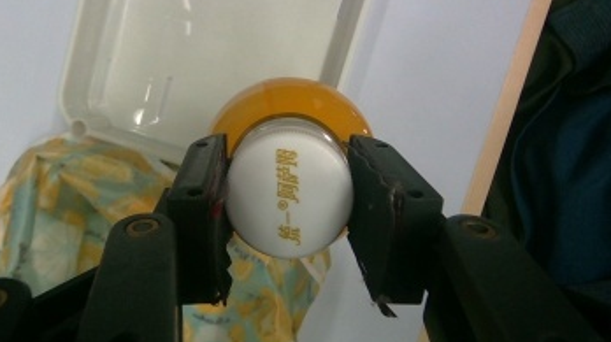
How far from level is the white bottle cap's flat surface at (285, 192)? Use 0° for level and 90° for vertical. 5 degrees.
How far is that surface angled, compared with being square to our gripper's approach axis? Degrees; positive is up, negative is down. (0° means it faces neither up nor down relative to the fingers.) 5
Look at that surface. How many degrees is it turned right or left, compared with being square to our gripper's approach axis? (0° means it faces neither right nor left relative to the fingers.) 4 degrees left.
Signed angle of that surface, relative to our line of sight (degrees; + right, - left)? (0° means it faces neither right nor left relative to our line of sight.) 0
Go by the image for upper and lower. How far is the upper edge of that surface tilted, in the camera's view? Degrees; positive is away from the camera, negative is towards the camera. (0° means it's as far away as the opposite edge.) -18
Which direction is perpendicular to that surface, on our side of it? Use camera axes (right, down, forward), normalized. (0.05, 0.25, -0.97)
